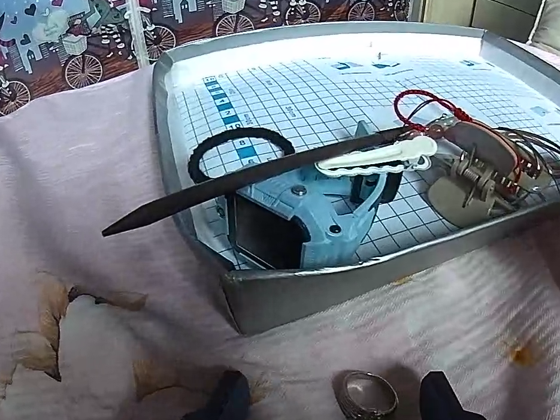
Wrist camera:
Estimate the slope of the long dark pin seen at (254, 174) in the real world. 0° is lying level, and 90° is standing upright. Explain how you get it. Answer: Ends: left (102, 234); right (411, 131)
Axis, right to left (right, down, forward): (-0.71, 0.30, -0.63)
Up: (-0.04, -0.72, -0.70)
Result: 15 degrees
